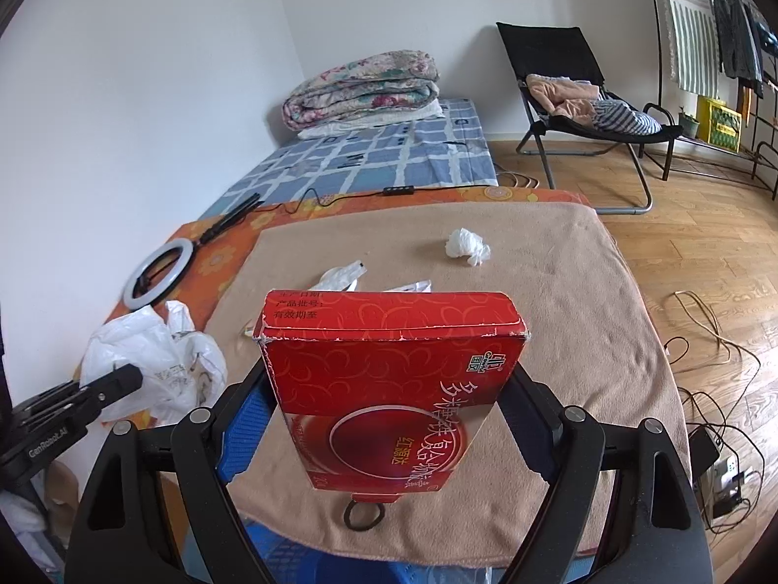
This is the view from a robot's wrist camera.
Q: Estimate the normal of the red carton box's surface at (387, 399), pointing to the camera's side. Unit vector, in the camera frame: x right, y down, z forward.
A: (0.07, 0.52, -0.85)
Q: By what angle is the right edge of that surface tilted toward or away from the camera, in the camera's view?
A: Away from the camera by 6°.
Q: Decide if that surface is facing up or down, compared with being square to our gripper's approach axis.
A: Down.
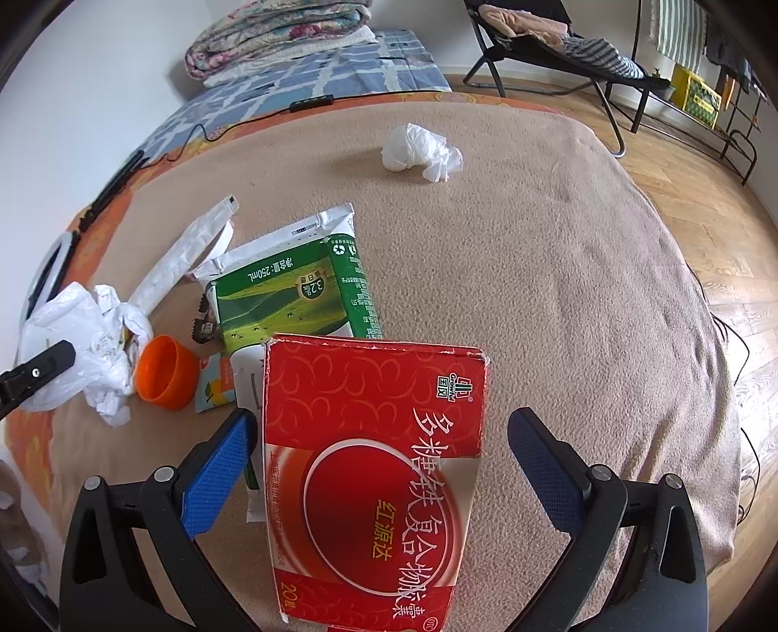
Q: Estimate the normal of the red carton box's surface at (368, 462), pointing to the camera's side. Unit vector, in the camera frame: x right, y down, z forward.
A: (0.03, -0.16, -0.99)
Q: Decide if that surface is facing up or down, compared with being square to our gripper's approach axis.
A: Up.
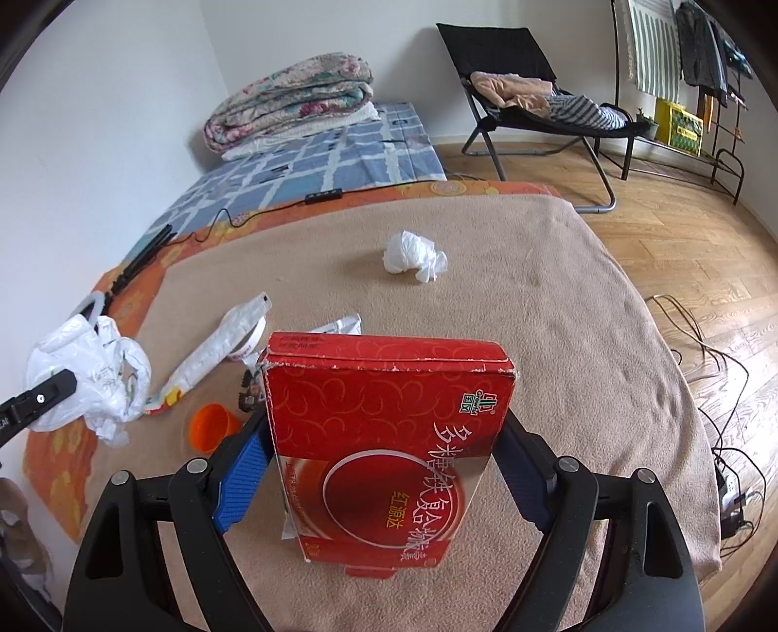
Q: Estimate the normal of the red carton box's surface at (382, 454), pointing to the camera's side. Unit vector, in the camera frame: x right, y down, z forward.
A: (0.04, 0.25, -0.97)
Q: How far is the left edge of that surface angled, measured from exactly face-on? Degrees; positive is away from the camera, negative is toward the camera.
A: -1
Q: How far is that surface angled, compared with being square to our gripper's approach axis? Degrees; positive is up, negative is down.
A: -1
